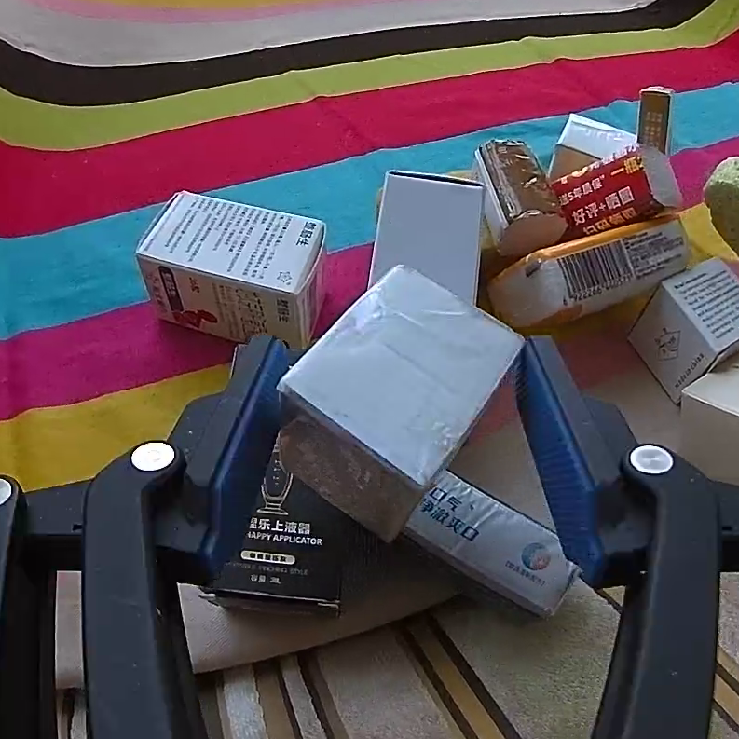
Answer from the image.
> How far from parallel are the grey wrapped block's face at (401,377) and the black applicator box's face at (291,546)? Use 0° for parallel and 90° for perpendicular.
3°.
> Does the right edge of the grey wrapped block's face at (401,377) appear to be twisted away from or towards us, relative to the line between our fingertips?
Away.
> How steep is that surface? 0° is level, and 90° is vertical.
7°.
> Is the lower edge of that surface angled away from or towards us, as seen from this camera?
Towards.
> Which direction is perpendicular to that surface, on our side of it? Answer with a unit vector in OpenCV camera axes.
[0.15, -0.50, -0.85]
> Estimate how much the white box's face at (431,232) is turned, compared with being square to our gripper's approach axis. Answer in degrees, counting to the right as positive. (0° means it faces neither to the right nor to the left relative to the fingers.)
1
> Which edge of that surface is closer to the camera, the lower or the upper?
Lower.
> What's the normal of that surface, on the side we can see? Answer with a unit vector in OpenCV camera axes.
[-0.03, -0.12, -0.99]
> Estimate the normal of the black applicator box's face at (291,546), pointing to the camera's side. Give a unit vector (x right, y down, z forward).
[0.09, -0.51, -0.86]
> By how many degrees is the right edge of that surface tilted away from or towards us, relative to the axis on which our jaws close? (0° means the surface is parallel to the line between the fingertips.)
7° away.
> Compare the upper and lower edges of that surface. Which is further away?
Upper.
